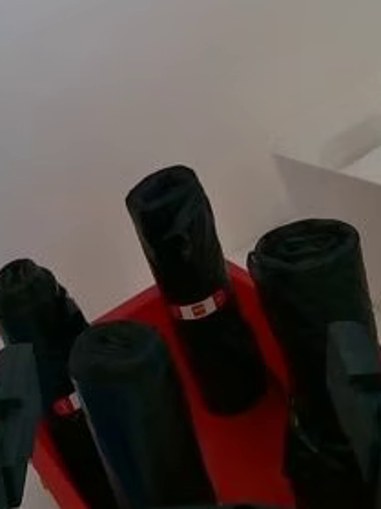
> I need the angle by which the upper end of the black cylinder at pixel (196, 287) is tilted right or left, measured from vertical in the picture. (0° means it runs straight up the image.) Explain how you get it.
Ends: upper (154, 172); lower (241, 411)
Result: Left by 20°
